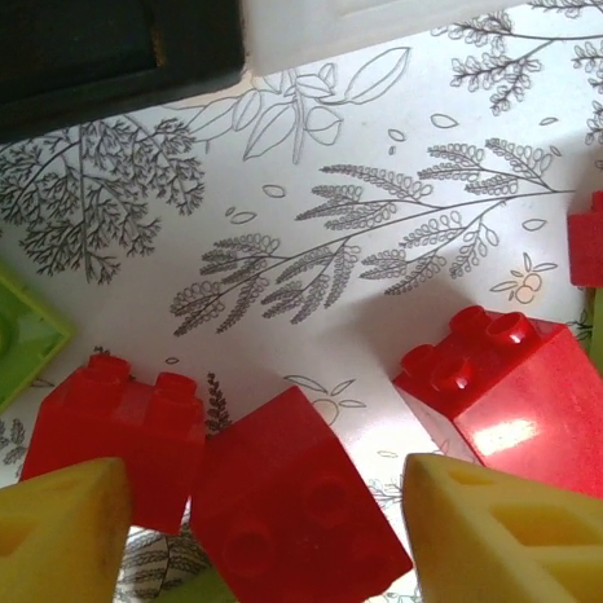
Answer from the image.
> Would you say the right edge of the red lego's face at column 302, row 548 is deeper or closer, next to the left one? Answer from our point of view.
Deeper.
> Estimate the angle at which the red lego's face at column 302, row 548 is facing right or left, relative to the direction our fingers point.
6° right.
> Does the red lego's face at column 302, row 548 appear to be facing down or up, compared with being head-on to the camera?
Down.
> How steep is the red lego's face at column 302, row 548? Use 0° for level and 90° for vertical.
2°.
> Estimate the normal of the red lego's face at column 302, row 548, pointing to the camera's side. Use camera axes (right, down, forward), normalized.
(0.18, 0.09, -0.98)
